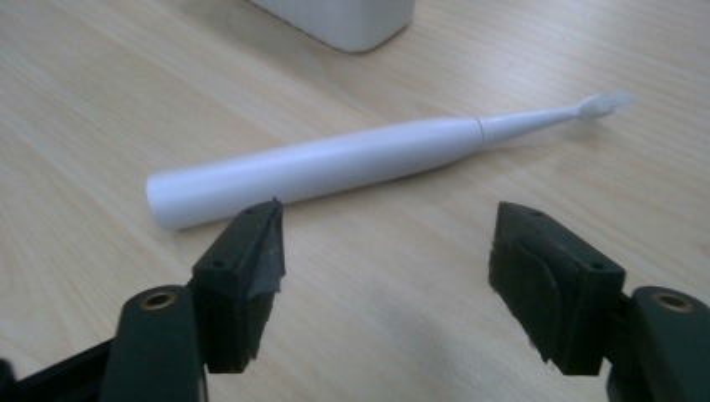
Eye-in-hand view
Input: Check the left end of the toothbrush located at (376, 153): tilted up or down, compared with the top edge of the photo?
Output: down
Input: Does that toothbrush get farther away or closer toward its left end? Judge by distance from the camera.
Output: closer
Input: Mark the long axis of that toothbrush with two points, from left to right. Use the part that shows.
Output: (148, 203) and (632, 99)
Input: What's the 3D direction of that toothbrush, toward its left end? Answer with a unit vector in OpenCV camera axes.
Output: [-0.96, 0.23, -0.18]
